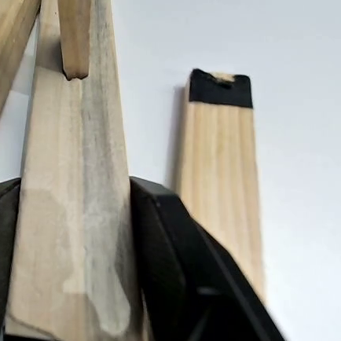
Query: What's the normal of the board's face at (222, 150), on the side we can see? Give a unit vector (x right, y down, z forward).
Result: x=0.26, y=-0.44, z=-0.86
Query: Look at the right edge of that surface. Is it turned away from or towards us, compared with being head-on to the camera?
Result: away from us
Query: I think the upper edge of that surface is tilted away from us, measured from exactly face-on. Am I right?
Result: yes
